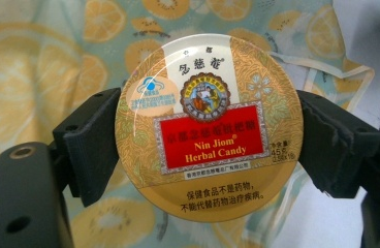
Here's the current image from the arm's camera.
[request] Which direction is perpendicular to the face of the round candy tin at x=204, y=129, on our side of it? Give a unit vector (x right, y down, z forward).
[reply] [0.03, 0.01, -1.00]
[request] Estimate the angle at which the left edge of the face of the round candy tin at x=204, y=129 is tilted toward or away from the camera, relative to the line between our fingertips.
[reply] toward by 2 deg
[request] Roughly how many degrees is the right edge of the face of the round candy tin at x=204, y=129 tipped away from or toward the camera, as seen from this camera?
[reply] away by 6 deg
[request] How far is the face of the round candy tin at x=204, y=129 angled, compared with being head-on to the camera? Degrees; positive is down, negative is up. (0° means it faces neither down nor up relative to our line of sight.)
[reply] 2
